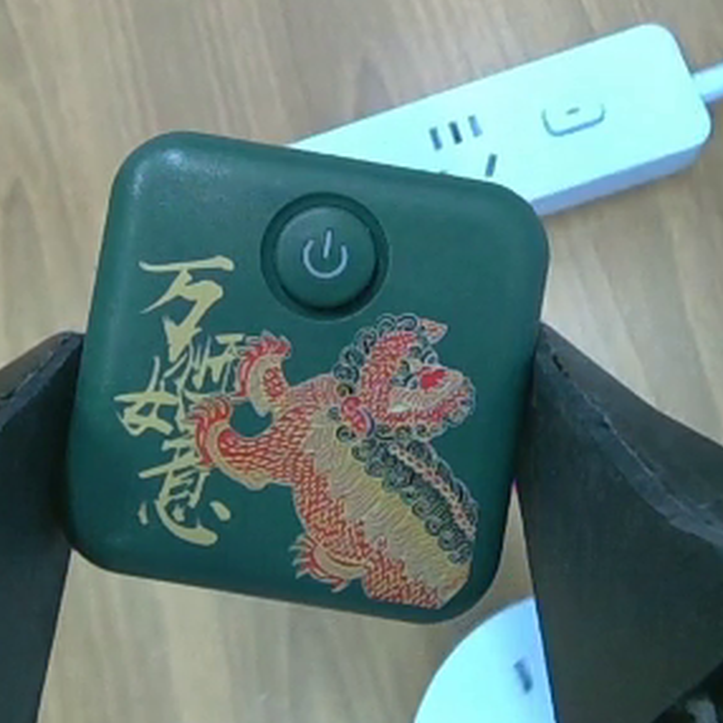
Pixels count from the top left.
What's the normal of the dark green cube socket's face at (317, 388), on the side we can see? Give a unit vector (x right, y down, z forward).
[0.06, 0.09, -0.99]
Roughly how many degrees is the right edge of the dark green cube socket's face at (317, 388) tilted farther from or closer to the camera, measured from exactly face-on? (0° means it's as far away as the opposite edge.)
Farther from the camera by 1°.
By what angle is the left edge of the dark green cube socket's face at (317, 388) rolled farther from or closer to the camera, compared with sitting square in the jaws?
Closer to the camera by 2°.
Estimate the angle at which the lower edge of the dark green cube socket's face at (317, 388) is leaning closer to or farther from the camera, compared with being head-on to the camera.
Farther from the camera by 7°.
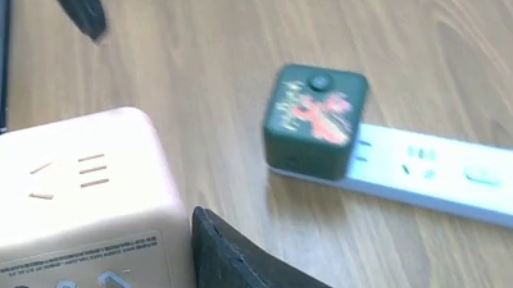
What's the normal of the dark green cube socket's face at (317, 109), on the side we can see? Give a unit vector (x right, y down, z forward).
[-0.06, -0.41, -0.91]
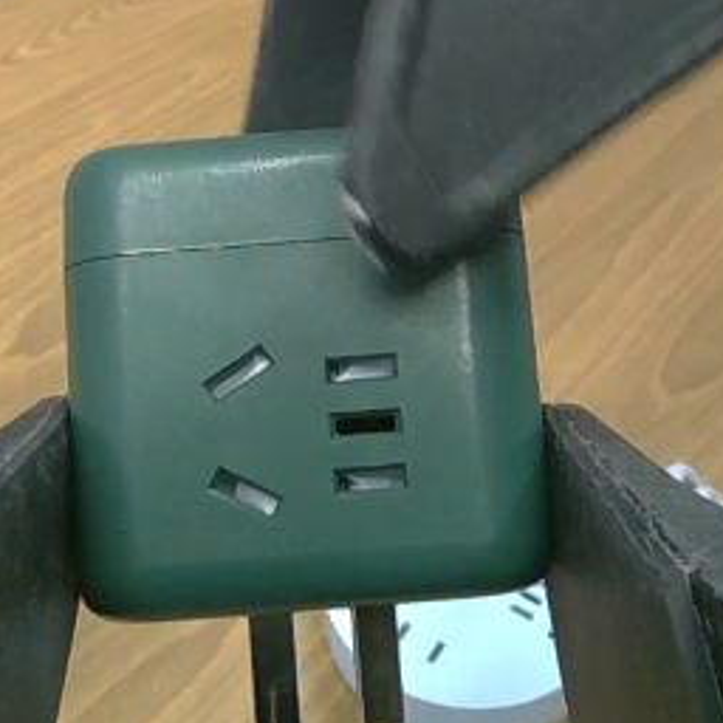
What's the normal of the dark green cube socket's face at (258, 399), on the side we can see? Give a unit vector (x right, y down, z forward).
[-0.01, -0.11, -0.99]
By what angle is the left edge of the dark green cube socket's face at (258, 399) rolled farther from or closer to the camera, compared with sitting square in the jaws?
0°.
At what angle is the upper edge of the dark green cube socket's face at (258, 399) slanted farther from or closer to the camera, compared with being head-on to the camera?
Farther from the camera by 4°.
